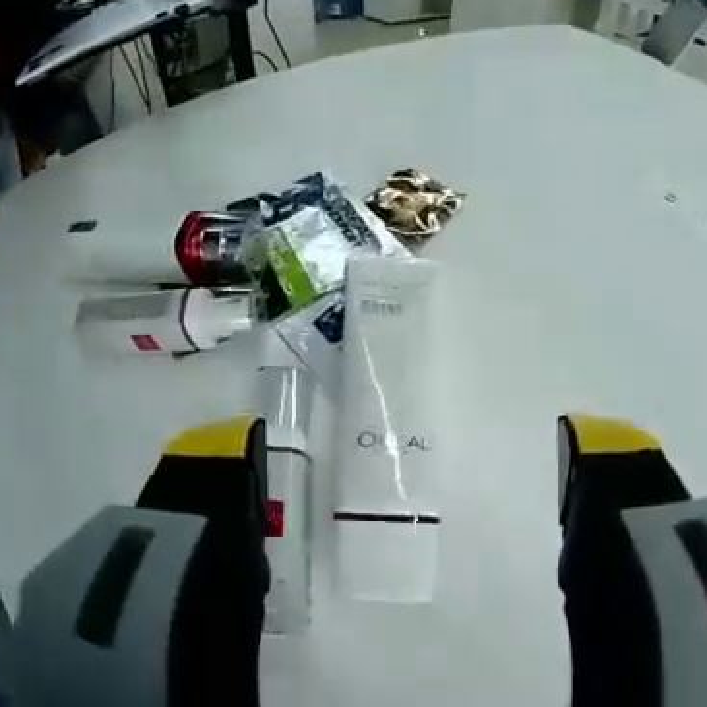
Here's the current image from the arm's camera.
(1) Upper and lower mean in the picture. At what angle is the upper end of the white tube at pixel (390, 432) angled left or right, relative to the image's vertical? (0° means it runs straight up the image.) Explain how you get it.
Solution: Ends: upper (395, 257); lower (387, 603)
Result: right by 1 degree
